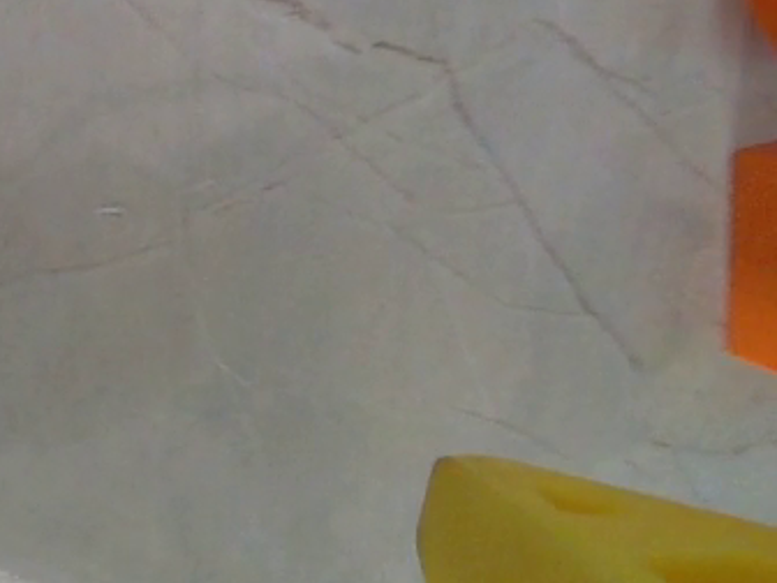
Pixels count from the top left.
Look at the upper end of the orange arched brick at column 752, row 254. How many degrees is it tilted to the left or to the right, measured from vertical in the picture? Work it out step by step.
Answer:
Ends: upper column 754, row 144; lower column 751, row 366
Result: 1° right
